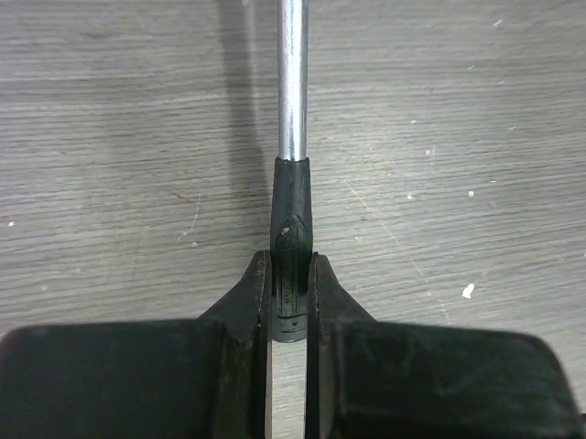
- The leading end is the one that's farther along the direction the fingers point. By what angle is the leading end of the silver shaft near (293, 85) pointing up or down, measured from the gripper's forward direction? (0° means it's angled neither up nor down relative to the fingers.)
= Up by 63 deg
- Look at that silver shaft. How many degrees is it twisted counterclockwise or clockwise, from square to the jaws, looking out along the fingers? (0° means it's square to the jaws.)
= Clockwise by 1 deg
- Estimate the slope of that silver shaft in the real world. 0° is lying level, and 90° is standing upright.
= 7 deg
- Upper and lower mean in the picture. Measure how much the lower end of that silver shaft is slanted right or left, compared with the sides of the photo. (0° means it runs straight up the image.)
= Left by 2 deg
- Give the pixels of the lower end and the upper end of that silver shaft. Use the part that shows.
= (291, 160) and (295, 0)
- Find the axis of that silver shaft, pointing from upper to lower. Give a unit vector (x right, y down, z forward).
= (-0.03, 0.92, 0.40)
